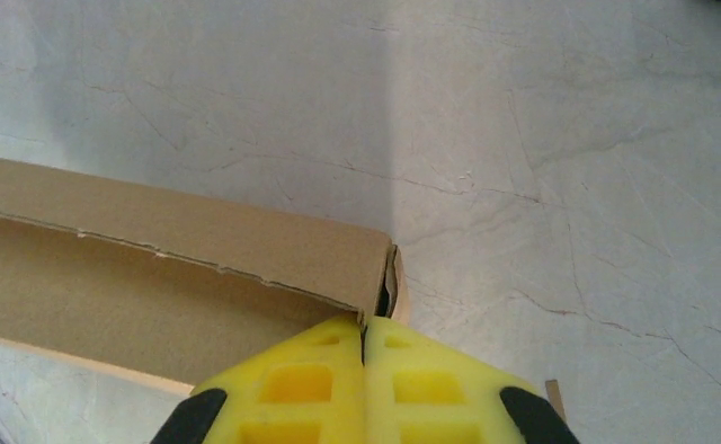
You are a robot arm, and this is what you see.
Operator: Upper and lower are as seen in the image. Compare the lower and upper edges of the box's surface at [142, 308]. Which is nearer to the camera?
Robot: Lower.
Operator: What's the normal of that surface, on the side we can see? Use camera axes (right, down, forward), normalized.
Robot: x=-0.03, y=-0.44, z=-0.90
